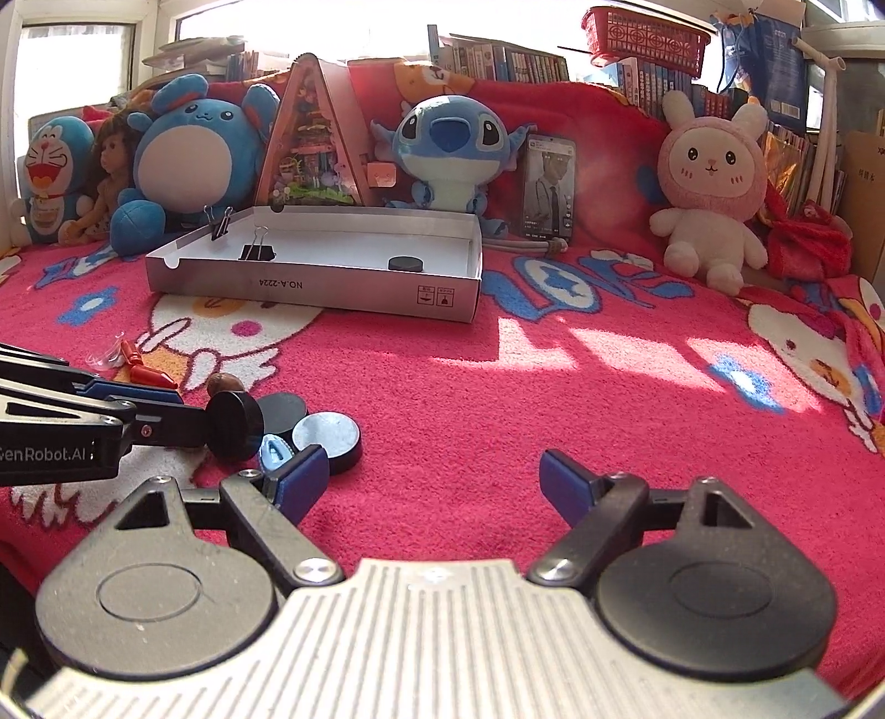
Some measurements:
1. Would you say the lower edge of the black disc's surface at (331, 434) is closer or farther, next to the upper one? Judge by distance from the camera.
closer
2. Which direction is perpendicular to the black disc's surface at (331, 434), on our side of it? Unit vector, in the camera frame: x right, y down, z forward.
[0.06, -0.84, -0.54]
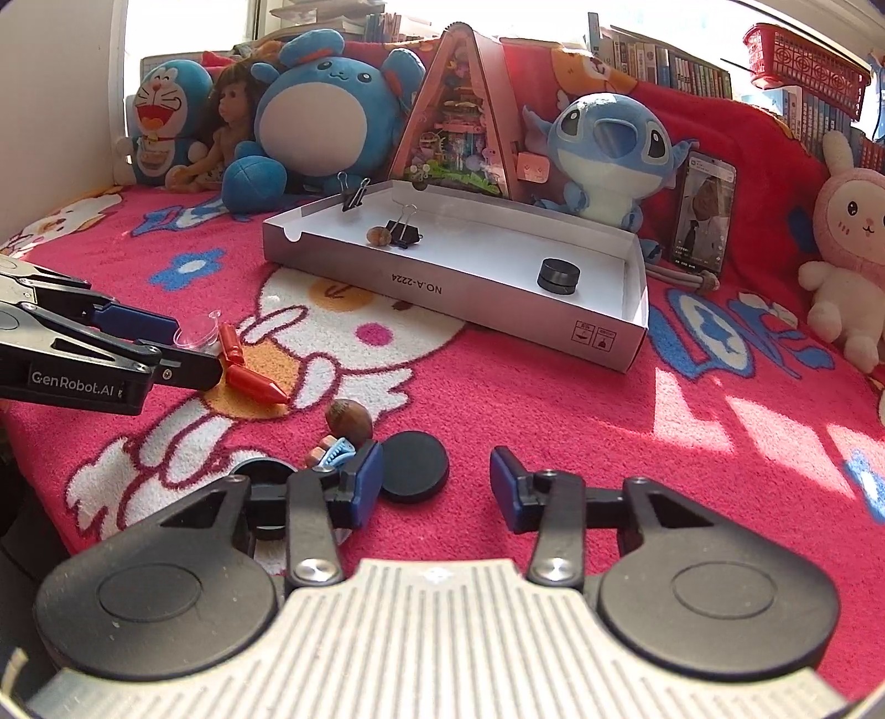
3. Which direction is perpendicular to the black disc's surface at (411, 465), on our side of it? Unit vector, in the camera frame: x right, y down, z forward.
[0.05, -0.77, -0.64]
